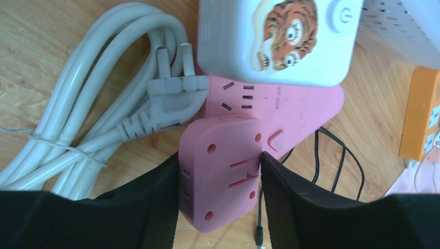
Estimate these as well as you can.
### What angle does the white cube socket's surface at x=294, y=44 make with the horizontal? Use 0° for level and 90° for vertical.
12 deg

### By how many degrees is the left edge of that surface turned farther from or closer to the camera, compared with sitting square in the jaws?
Closer by 20 deg

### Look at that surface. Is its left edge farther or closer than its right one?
Closer

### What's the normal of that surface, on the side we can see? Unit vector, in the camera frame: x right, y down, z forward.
x=0.32, y=0.31, z=-0.90

